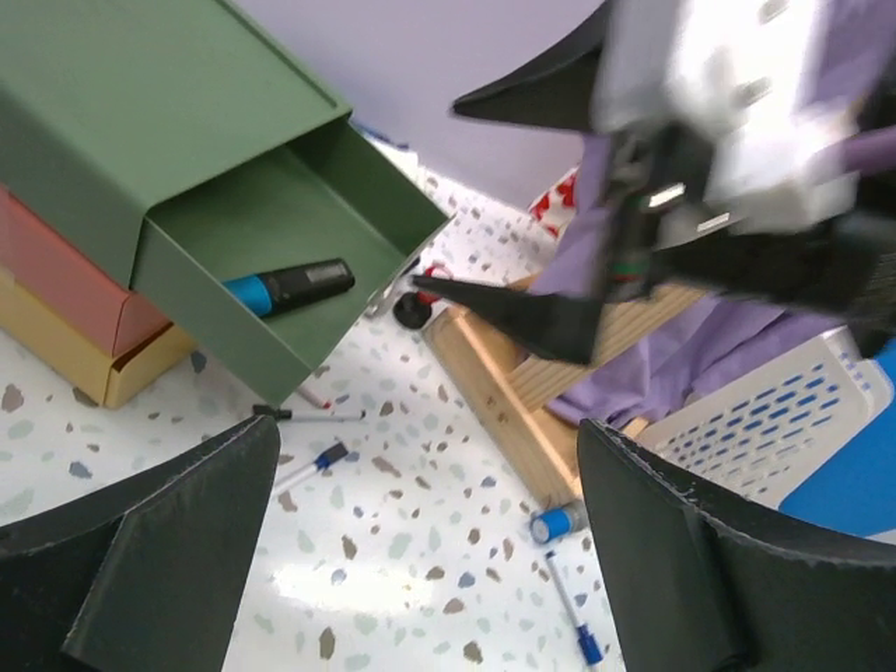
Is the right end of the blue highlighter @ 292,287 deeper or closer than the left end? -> Deeper
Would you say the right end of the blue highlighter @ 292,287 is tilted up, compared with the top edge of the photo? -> Yes
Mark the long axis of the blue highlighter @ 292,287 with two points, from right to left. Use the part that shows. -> 353,272 and 228,303
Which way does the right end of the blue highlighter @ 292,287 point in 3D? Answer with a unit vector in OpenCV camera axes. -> [0.59, -0.27, 0.76]
